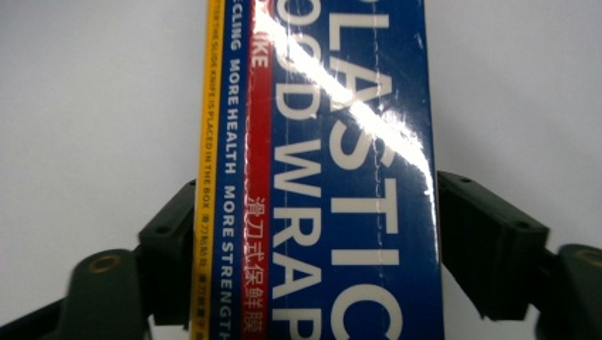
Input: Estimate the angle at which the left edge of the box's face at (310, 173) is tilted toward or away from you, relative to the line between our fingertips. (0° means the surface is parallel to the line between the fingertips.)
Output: 2° away.
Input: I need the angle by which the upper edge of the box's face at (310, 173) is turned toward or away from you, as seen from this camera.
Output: 7° away.
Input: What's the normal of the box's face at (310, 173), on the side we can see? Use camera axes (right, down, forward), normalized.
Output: x=-0.02, y=-0.13, z=-0.99
